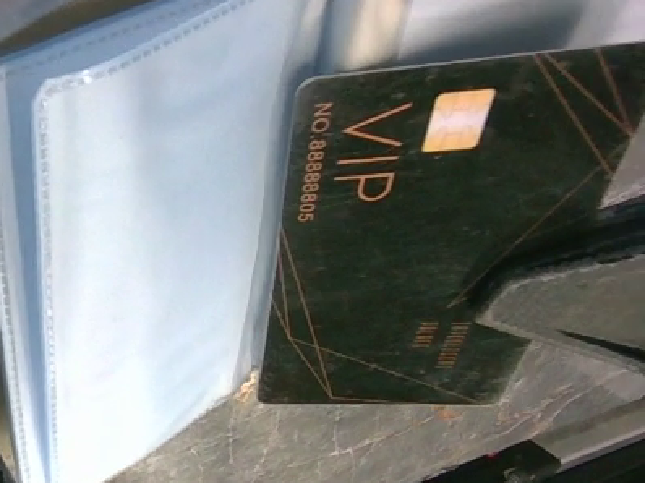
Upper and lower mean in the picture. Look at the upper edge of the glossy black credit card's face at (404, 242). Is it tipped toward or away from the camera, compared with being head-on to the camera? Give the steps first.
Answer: Normal (right, down, forward): x=0.28, y=0.59, z=-0.75
Result: Toward.
